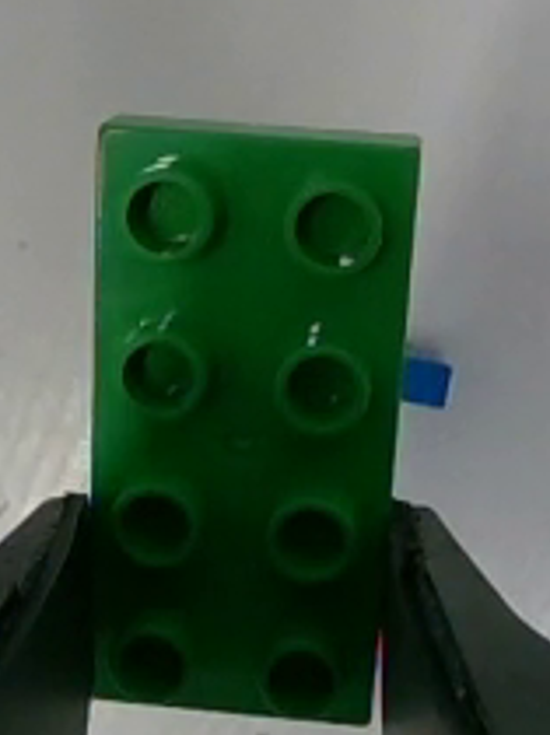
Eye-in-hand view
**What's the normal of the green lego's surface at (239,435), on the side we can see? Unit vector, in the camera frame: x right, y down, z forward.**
(-0.10, 0.24, -0.97)

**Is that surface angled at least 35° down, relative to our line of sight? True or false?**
False

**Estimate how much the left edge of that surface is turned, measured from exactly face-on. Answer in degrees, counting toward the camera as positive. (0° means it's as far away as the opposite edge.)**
-7

